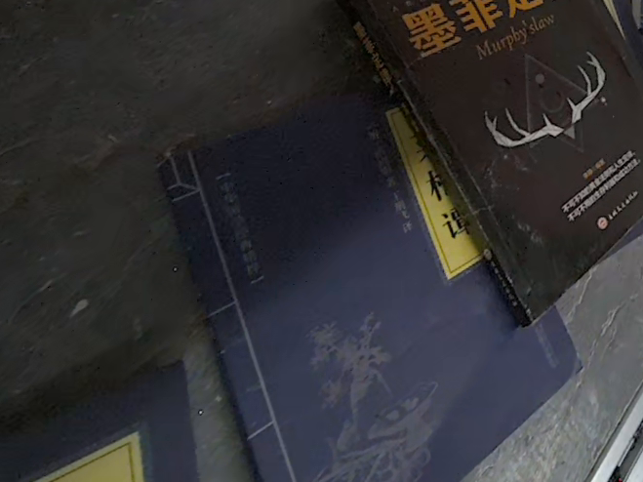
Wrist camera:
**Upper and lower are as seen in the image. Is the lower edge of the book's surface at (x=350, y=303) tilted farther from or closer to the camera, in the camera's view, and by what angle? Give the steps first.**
Normal (right, down, forward): x=0.30, y=-0.24, z=-0.92
Result: 12 degrees closer to the camera

